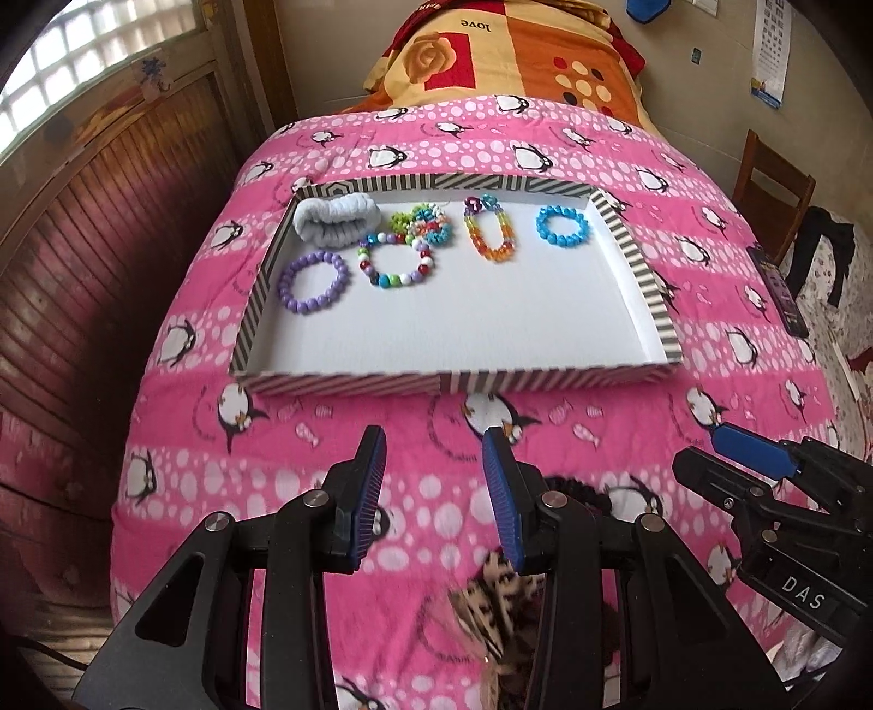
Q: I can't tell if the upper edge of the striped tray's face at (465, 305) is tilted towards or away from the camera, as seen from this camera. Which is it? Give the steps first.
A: Normal (right, down, forward): [0.00, -0.48, -0.88]
Result: away
